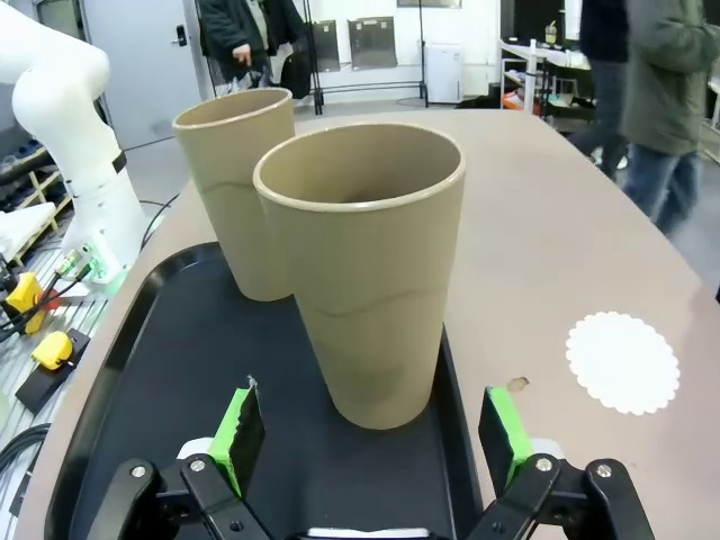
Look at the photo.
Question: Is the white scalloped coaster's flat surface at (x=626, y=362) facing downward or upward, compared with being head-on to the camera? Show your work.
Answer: Normal (right, down, forward): (-0.08, -0.78, -0.62)
Result: up

